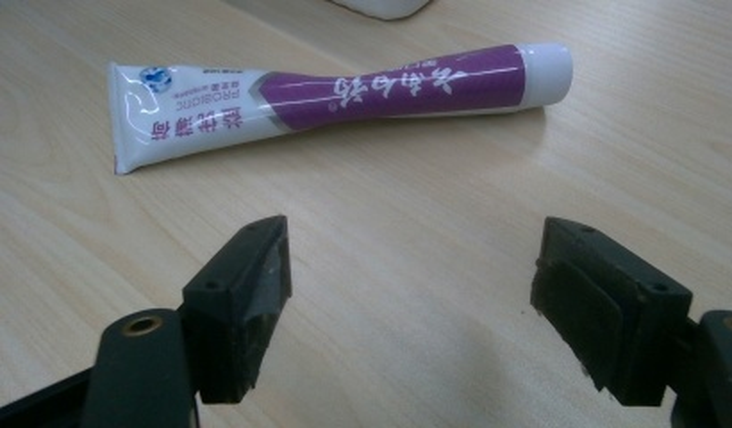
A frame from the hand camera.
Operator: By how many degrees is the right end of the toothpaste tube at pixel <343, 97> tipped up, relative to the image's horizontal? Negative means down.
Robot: 6
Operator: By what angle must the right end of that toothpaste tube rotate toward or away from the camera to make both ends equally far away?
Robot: Turn it 1 degree away from the camera
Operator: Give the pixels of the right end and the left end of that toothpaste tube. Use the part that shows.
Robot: <572, 74> and <101, 123>
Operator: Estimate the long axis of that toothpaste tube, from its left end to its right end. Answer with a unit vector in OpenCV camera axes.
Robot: [0.99, -0.11, 0.01]
